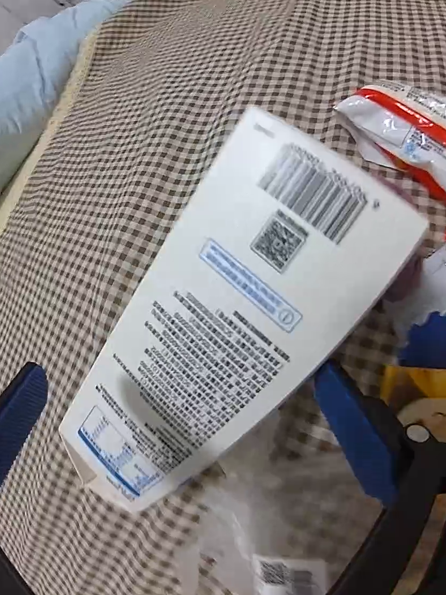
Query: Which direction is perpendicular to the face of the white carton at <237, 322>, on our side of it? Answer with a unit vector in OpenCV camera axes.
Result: [-0.40, 0.18, -0.90]
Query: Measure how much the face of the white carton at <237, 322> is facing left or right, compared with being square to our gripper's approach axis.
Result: Left by 32 degrees
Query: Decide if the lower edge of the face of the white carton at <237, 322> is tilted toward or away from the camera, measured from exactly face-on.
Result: Away
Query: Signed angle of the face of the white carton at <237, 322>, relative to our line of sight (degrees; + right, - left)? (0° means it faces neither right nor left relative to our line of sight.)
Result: -22
